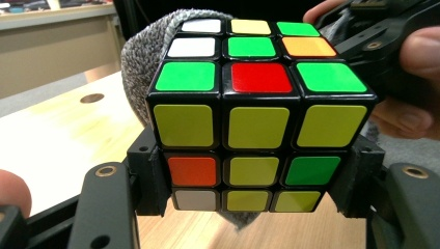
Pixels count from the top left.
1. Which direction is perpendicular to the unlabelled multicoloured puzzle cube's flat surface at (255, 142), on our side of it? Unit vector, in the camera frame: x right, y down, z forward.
(-0.02, 0.64, -0.77)
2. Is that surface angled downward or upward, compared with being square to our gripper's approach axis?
Down
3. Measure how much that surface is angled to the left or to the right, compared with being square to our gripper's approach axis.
Left by 1 degree
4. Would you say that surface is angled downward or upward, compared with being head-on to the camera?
Down
